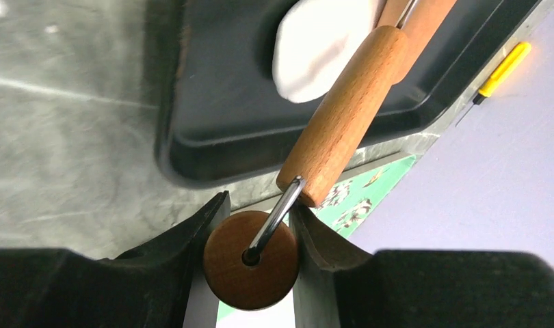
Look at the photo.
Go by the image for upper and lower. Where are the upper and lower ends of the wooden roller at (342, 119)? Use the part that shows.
(398, 28) and (294, 198)
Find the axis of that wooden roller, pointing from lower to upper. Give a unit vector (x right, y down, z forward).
x=0.53, y=-0.81, z=0.26
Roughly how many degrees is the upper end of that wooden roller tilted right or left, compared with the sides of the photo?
Right by 31°
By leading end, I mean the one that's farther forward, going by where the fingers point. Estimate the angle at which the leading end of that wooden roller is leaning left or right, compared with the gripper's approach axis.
Right by 34°
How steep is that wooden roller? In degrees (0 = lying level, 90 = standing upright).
22°
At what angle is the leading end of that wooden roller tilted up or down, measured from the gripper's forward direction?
Up by 22°
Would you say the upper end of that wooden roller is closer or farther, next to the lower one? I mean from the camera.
Farther
